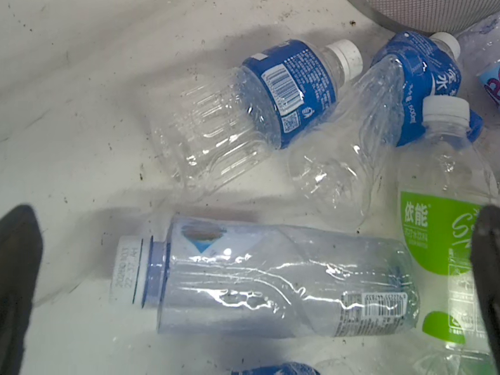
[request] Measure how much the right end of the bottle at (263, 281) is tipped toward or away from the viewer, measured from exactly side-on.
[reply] Away by 17 degrees.
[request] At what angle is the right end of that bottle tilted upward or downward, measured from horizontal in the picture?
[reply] Down by 3 degrees.
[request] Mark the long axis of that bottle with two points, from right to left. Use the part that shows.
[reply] (416, 288) and (112, 275)
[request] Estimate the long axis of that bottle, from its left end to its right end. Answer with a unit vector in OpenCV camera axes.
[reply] [0.97, 0.08, 0.24]
